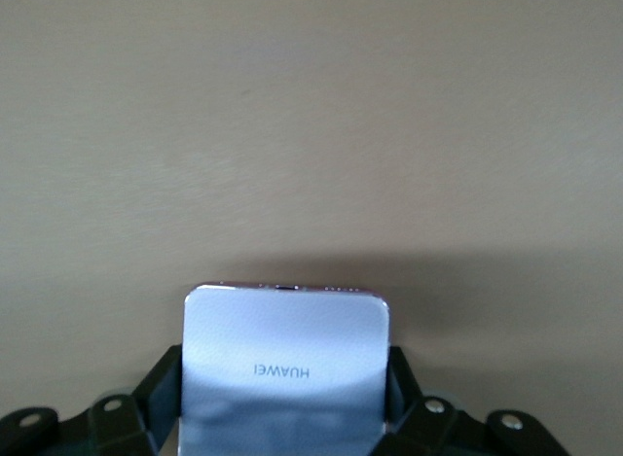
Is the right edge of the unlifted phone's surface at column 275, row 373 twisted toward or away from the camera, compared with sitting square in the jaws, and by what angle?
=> toward by 2 degrees
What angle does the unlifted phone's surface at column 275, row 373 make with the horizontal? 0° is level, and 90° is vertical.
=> 1 degree
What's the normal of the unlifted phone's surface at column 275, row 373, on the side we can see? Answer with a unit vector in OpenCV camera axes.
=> [-0.03, 0.00, -1.00]
